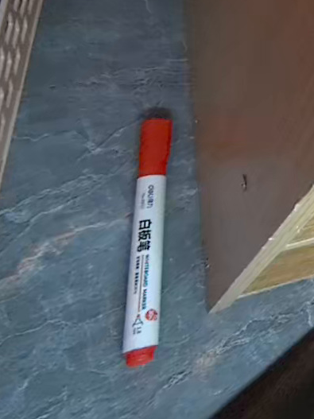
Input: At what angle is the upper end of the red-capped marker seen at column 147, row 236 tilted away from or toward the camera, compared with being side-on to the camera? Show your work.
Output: Ends: upper column 156, row 118; lower column 137, row 366
Axis, lower to upper (right, down, forward): (-0.02, -0.97, 0.25)
Result: 13 deg away from the camera.
